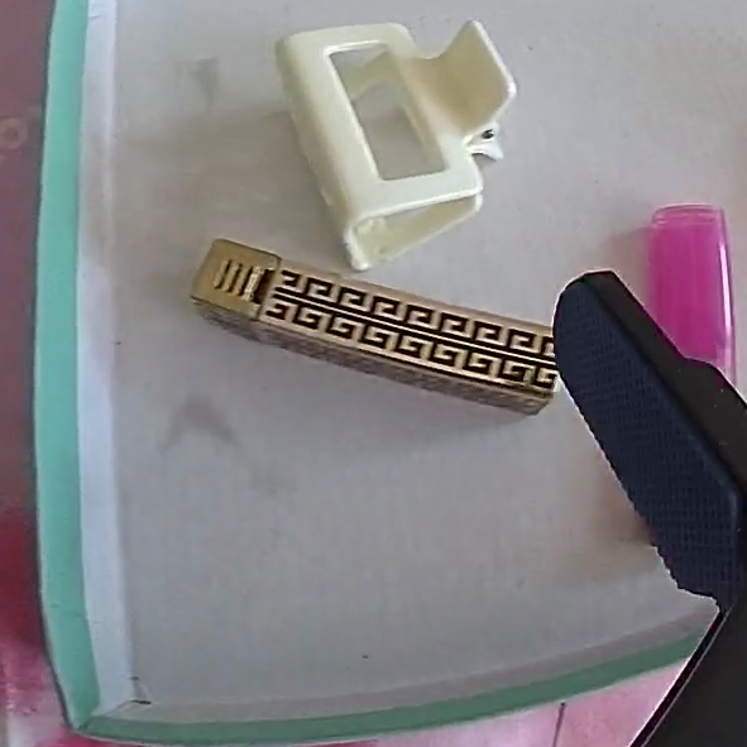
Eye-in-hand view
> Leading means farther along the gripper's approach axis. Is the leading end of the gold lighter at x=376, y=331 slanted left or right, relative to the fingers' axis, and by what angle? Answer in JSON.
{"direction": "left", "degrees": 66}
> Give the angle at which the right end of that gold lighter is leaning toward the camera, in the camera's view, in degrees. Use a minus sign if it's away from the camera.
5
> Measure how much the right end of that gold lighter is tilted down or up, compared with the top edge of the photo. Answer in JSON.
{"direction": "down", "degrees": 15}
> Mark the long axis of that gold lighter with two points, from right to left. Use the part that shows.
x=559, y=375 and x=196, y=277
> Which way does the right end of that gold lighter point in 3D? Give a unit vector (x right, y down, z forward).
[0.96, 0.29, -0.07]
